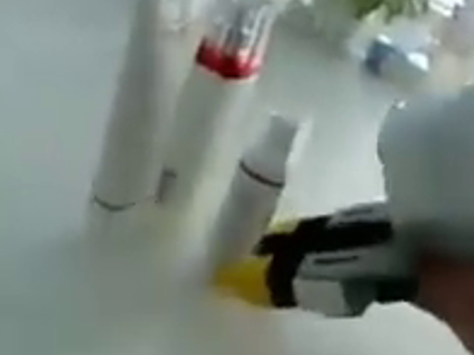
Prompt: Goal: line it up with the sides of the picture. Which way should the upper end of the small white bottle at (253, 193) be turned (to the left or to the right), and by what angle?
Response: Turn it 25 deg left.

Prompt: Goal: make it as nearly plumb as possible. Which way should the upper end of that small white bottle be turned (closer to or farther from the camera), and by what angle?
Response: Turn it 4 deg closer to the camera.

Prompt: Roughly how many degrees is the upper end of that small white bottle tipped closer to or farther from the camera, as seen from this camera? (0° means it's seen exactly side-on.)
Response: 27 deg closer.

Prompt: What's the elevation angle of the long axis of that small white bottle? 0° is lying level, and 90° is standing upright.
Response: 86 deg.

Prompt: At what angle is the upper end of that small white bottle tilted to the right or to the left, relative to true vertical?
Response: 1 deg right.

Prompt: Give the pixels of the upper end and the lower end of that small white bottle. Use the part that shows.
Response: (288, 117) and (216, 269)

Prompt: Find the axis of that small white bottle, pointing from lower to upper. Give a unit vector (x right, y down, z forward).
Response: x=0.37, y=-0.83, z=-0.42

